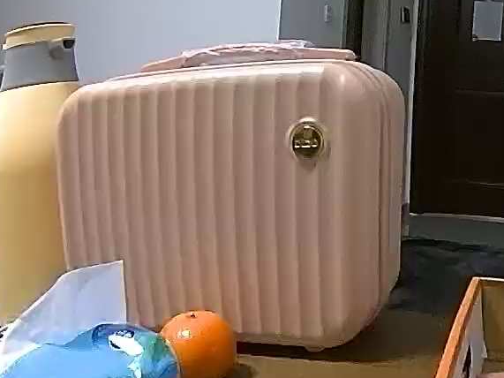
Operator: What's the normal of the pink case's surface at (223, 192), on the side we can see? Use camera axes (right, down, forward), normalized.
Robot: (-0.41, 0.14, -0.90)
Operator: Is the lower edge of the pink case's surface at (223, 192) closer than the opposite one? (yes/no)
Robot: no
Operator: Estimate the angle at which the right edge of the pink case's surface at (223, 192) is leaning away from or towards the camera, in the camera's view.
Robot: towards by 27°
